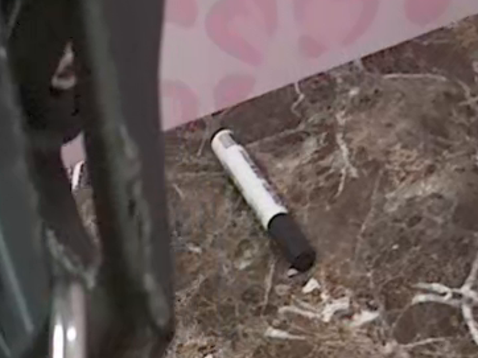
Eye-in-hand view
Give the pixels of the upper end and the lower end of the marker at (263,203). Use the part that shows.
(216,132) and (310,274)
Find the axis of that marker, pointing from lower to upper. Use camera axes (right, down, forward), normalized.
(-0.36, -0.50, 0.79)
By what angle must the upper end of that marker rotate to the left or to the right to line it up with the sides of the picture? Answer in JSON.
{"turn": "right", "degrees": 34}
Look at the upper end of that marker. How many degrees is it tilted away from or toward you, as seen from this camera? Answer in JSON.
{"direction": "away", "degrees": 51}
